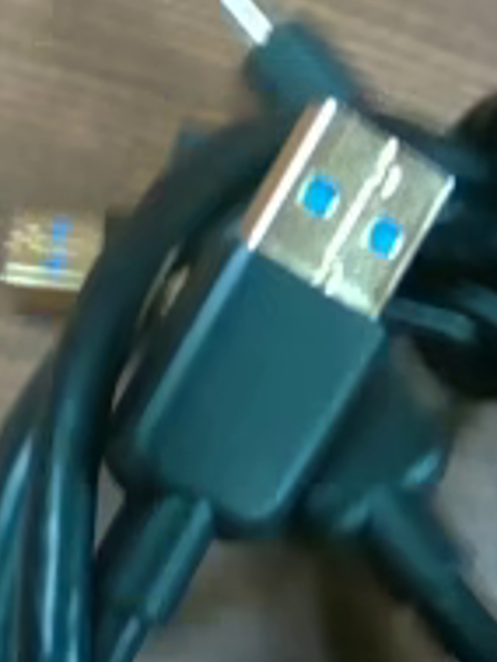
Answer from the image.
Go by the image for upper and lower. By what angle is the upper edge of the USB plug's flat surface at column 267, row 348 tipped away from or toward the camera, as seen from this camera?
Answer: 5° away
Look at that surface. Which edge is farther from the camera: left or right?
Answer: Right
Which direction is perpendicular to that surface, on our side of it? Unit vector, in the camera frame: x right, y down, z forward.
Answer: (0.34, -0.09, -0.94)
